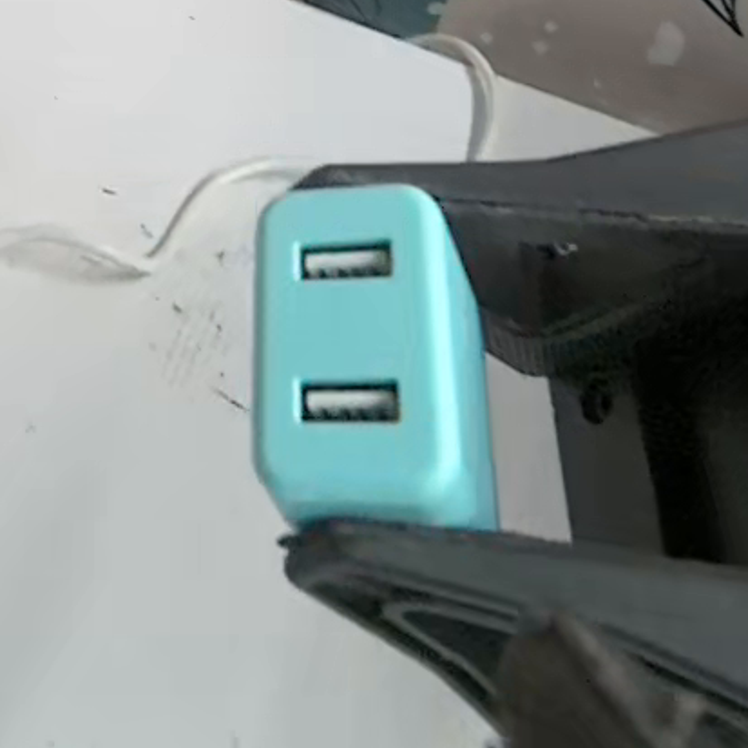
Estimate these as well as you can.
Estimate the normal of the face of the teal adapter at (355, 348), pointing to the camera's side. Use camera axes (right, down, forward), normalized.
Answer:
[-0.11, -0.31, -0.94]
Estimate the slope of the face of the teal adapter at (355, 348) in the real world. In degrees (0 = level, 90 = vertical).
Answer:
31°
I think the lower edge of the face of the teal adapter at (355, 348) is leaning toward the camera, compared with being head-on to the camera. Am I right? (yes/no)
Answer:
Yes
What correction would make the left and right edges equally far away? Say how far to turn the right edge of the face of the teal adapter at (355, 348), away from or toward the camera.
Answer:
Turn it 8° away from the camera
